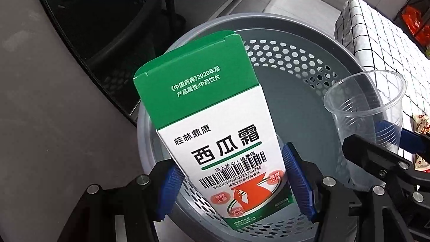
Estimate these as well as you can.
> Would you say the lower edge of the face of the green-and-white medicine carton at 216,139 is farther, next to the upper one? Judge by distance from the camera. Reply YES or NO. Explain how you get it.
Normal (right, down, forward): x=0.17, y=0.34, z=-0.93
Result: YES
